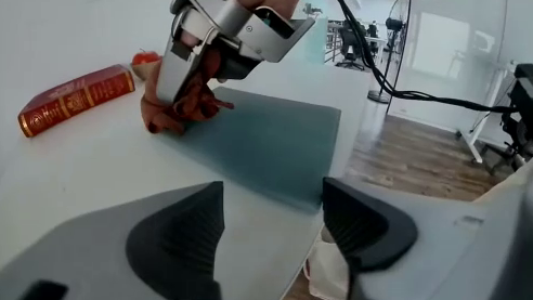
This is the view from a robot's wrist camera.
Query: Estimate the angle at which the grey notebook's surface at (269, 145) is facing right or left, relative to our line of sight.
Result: 1° left
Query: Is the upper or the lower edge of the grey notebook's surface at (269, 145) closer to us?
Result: the lower edge
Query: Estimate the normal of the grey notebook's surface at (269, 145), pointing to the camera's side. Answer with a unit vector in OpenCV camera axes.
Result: (-0.02, -0.71, -0.71)
